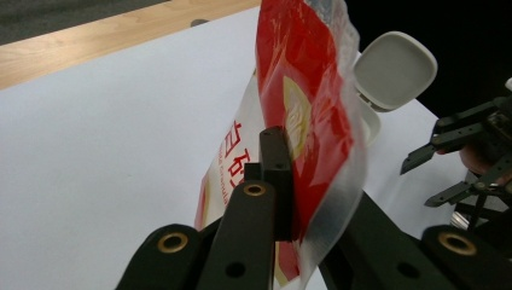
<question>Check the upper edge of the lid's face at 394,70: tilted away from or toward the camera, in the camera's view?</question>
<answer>Toward the camera</answer>
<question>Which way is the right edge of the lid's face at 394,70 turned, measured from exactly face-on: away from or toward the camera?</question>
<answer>Toward the camera</answer>
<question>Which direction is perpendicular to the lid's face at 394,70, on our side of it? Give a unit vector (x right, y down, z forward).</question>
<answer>(-0.67, 0.50, -0.56)</answer>
